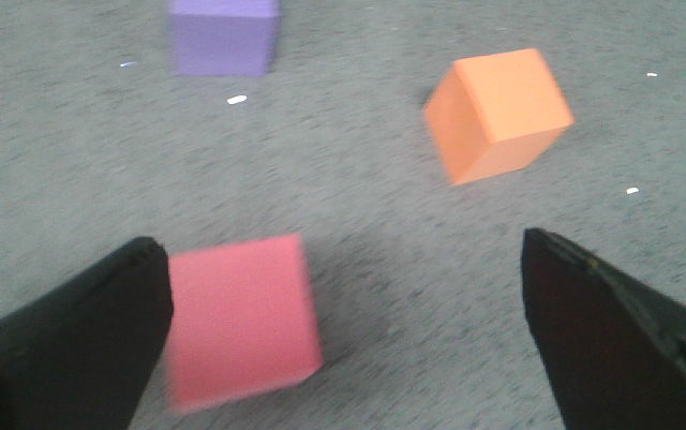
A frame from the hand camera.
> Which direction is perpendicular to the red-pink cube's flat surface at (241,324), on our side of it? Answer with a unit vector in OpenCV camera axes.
x=0.19, y=-0.34, z=-0.92
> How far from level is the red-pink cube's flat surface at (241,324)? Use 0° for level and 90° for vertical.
2 degrees.
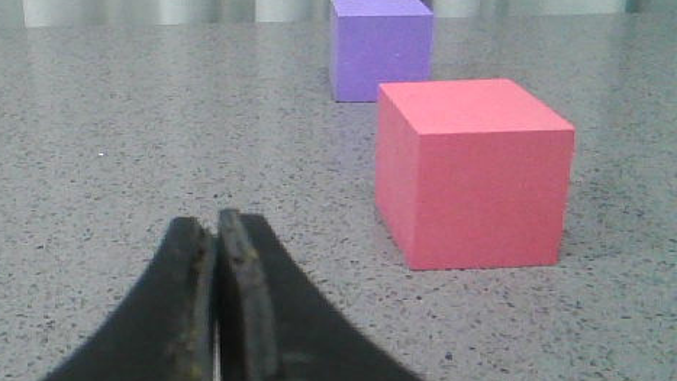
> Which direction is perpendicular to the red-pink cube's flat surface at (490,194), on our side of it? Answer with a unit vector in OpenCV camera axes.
x=0.17, y=0.47, z=-0.87
